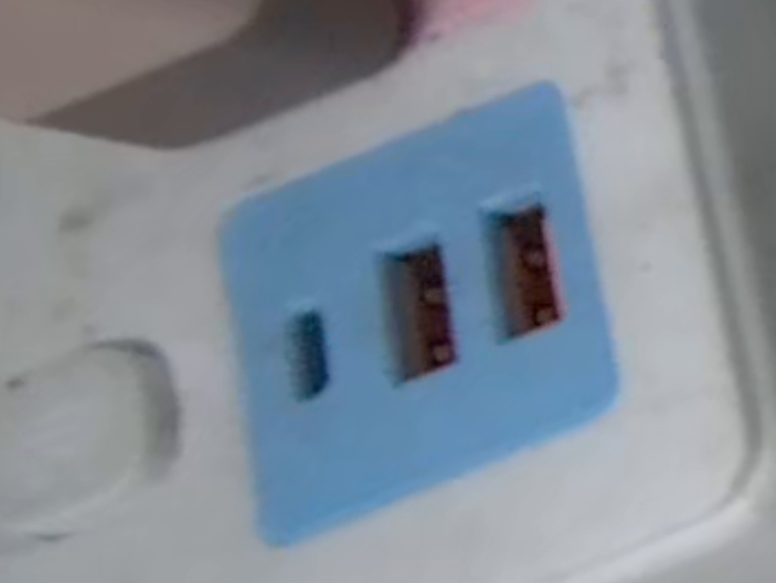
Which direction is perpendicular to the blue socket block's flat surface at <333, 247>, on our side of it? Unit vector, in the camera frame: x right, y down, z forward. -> (-0.73, -0.21, -0.65)
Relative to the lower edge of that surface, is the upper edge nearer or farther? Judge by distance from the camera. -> farther
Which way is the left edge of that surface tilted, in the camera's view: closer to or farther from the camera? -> farther from the camera
